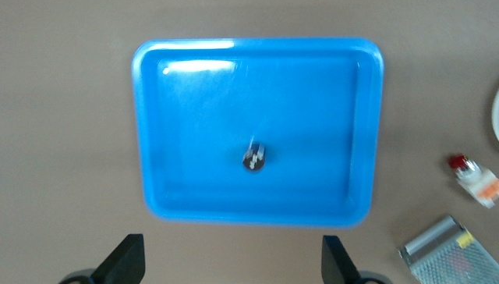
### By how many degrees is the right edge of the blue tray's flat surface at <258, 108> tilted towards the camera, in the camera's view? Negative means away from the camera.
3

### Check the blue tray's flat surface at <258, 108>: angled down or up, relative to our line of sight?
down

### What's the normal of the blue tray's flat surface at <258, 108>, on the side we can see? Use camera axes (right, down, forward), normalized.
(-0.07, 0.26, -0.96)

